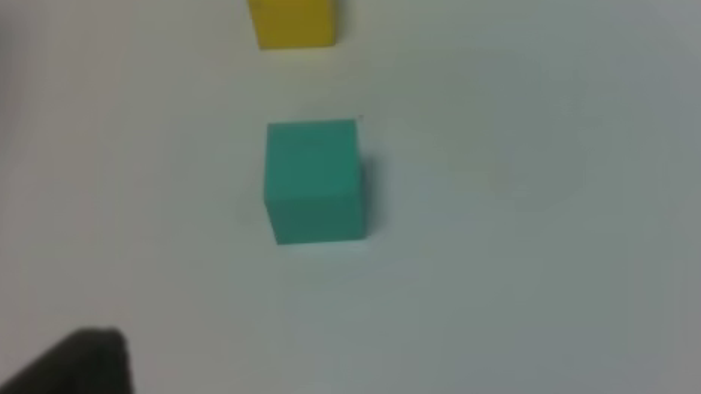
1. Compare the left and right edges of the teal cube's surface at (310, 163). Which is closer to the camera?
Right.
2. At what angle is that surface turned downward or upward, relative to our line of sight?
33 degrees up.
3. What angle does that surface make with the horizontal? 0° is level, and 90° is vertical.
5 degrees.
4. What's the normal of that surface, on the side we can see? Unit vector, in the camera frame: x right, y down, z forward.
[-0.09, -0.51, -0.86]
